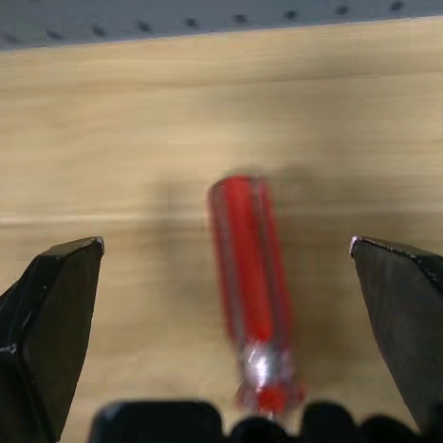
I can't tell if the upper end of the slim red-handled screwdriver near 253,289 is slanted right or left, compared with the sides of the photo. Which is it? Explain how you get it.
Ends: upper 237,174; lower 272,417
Result: Left.

